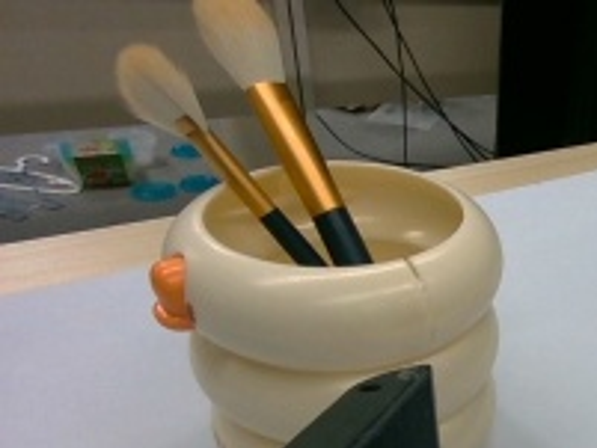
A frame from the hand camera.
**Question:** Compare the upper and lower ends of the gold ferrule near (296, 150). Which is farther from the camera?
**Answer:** upper

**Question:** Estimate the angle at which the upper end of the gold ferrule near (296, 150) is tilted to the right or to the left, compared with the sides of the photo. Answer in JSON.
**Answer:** {"direction": "left", "degrees": 28}

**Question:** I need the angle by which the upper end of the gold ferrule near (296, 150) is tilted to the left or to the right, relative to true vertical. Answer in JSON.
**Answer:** {"direction": "left", "degrees": 22}

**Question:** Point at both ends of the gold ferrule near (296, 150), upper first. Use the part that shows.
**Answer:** (261, 82) and (329, 211)

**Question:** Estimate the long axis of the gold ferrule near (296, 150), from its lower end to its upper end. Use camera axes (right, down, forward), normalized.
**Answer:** [-0.42, -0.90, 0.09]

